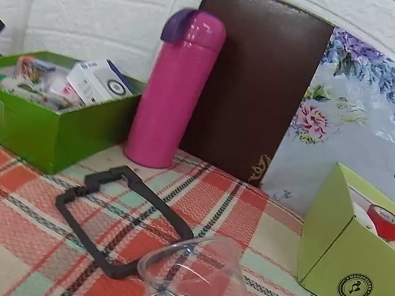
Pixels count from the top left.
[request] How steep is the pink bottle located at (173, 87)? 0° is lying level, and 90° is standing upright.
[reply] 84 degrees.
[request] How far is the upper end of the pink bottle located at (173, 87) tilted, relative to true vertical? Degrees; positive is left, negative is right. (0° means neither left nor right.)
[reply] -2
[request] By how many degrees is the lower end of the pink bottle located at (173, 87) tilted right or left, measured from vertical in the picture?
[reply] 21 degrees left.
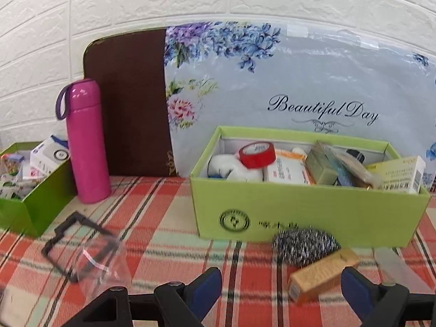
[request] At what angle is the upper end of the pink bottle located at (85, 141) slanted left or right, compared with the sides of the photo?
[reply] 7 degrees left.
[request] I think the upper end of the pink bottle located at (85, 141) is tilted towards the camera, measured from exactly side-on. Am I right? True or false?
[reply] True.
